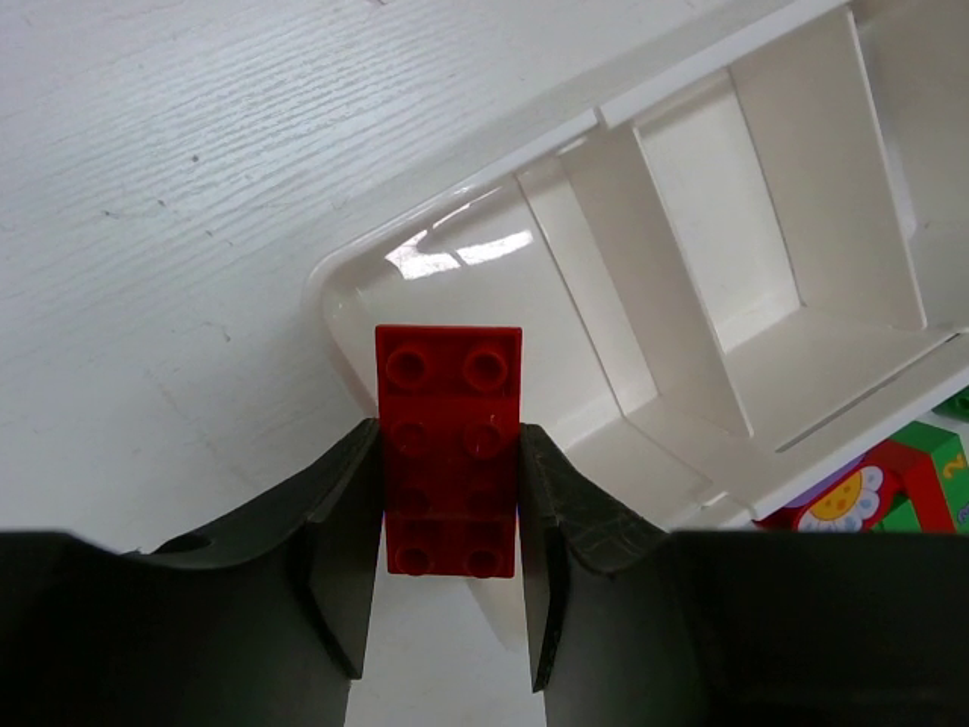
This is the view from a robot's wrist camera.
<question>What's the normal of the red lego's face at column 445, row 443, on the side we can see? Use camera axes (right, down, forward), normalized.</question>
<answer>(0.01, 0.24, -0.97)</answer>
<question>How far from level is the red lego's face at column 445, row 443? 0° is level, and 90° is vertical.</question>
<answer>14°</answer>
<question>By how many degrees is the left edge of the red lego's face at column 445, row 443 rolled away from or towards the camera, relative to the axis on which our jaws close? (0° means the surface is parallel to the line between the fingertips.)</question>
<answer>0°</answer>
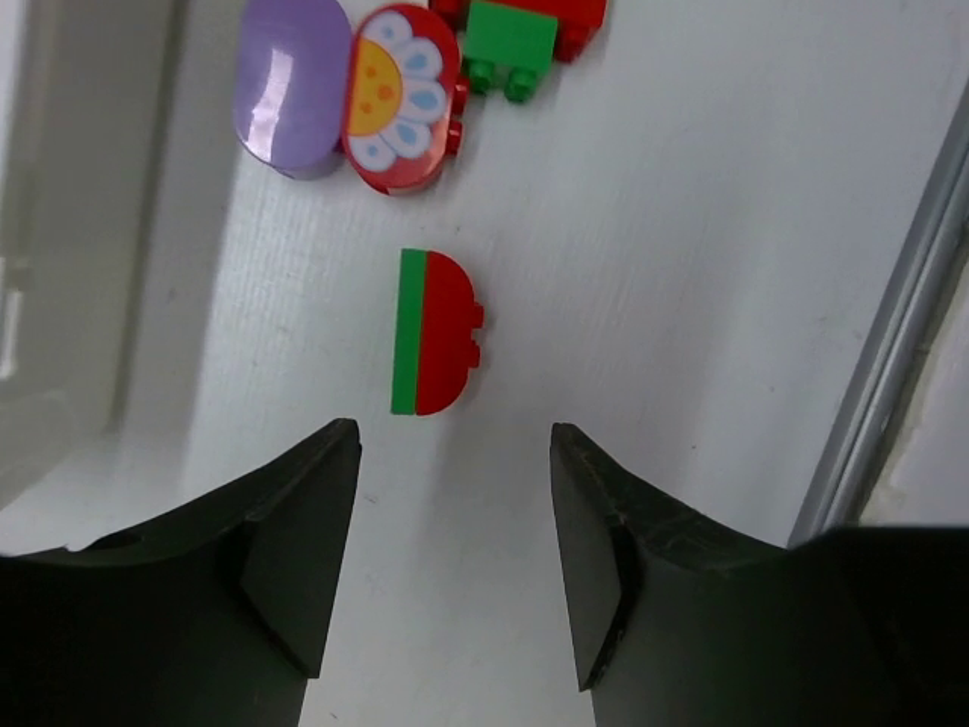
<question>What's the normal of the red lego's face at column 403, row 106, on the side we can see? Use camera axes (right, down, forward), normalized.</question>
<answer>(0.11, 0.17, -0.98)</answer>
